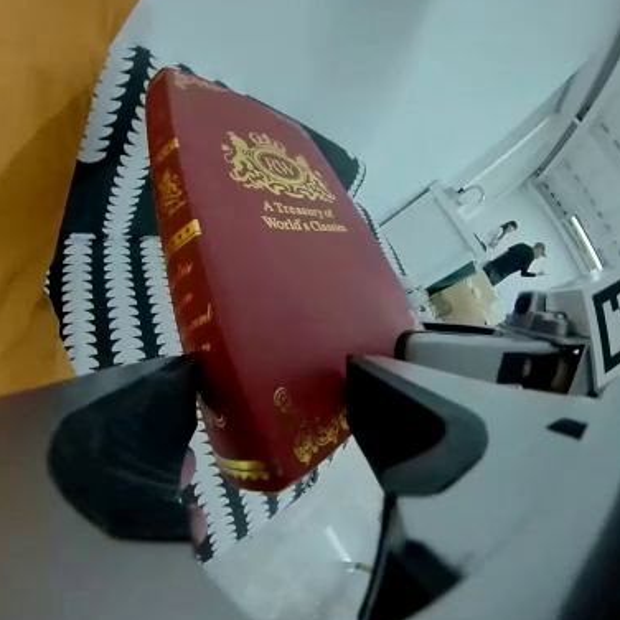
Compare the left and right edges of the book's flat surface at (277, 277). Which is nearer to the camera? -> left
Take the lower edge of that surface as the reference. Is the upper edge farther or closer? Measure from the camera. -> farther
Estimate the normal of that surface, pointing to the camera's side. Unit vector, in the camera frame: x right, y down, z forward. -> [0.66, -0.36, -0.66]
